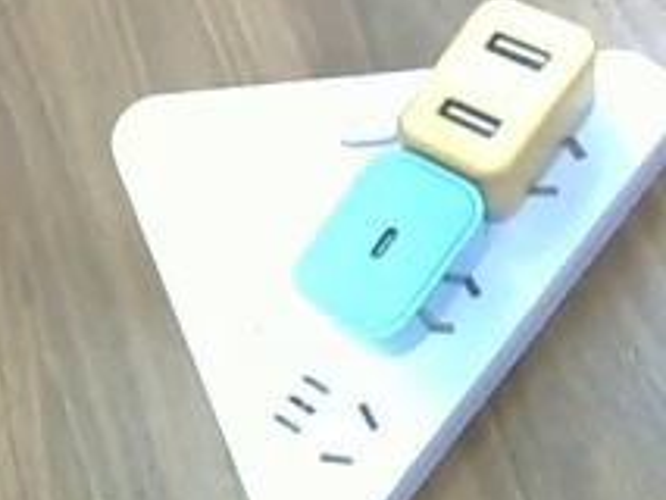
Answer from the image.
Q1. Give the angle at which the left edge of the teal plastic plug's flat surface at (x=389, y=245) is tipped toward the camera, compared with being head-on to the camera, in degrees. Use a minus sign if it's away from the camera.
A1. -6

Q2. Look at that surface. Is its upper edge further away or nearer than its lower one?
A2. Further away.

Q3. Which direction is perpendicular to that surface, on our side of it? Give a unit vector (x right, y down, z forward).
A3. [-0.13, -0.17, -0.98]

